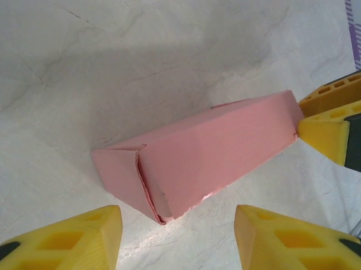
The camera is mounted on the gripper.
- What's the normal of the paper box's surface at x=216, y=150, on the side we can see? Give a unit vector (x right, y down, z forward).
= [0.53, -0.13, -0.84]
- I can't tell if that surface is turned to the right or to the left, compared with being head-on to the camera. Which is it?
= right
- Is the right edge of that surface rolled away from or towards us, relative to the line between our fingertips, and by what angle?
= 31° away
